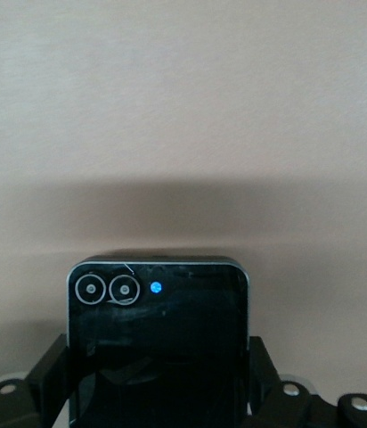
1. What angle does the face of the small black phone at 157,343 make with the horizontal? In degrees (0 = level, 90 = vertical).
13°
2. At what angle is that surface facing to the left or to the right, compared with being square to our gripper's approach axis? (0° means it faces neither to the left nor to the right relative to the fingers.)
0°
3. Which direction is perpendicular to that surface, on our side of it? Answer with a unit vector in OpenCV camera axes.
x=0.00, y=0.01, z=-1.00
